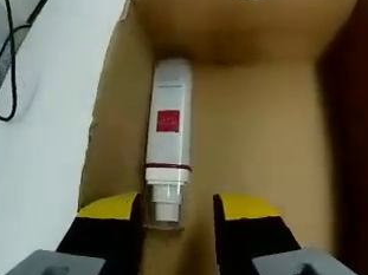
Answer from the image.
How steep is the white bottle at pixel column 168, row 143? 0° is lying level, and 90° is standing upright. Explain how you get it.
Ends: upper column 176, row 58; lower column 161, row 228
Axis, lower to upper (right, down, forward): [0.07, -0.97, 0.22]
Up: [-0.18, -0.29, -0.94]
Result: 4°
